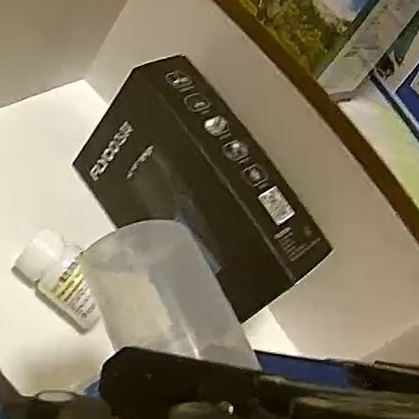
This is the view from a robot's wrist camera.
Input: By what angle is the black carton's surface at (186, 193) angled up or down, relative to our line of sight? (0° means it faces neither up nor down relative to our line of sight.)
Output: down by 19 deg
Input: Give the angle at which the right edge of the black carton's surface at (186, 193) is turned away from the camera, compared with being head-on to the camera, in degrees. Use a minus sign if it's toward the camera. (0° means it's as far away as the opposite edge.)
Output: -38
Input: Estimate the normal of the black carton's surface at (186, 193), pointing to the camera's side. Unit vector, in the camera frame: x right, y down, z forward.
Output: (-0.57, 0.28, -0.78)
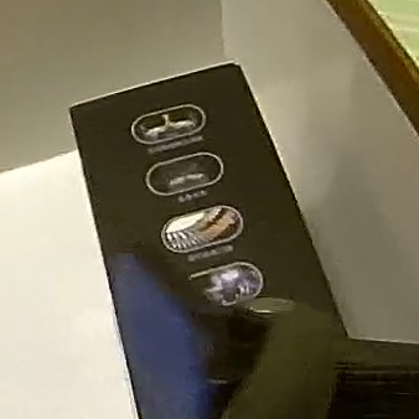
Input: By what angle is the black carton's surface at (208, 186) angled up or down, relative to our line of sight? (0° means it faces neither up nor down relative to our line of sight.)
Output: up by 36 deg
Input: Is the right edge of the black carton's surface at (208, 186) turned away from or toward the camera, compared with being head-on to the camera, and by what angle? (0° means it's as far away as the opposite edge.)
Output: toward the camera by 3 deg
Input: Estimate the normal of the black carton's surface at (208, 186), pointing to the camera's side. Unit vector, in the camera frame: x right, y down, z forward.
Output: (-0.04, -0.56, -0.83)
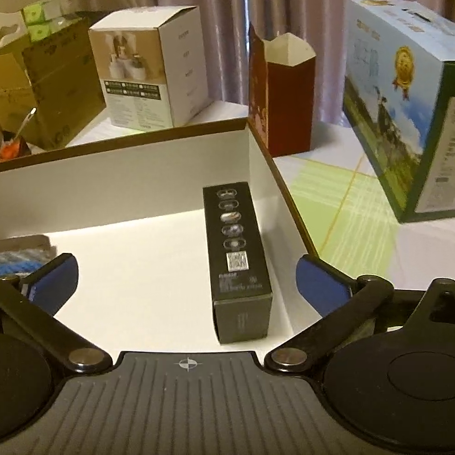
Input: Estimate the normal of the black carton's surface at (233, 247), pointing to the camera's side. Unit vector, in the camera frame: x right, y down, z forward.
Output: (-0.07, -0.66, -0.75)
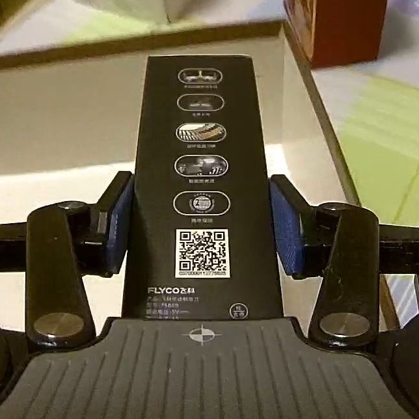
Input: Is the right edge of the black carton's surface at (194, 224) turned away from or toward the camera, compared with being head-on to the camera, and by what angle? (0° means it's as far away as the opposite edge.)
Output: toward the camera by 3 deg
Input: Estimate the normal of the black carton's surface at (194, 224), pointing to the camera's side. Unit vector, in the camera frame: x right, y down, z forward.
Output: (-0.02, -0.60, -0.80)
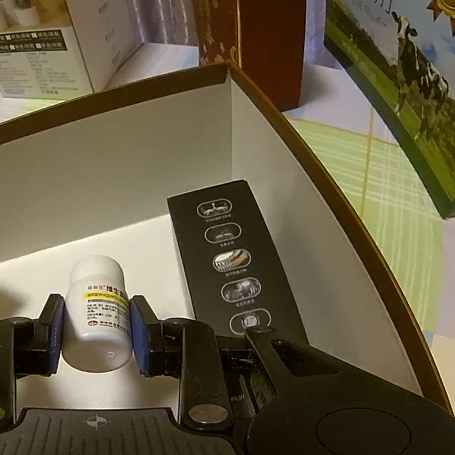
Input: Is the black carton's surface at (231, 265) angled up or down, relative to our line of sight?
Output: up
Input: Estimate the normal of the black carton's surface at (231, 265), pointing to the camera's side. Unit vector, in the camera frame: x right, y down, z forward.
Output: (0.01, -0.57, -0.82)
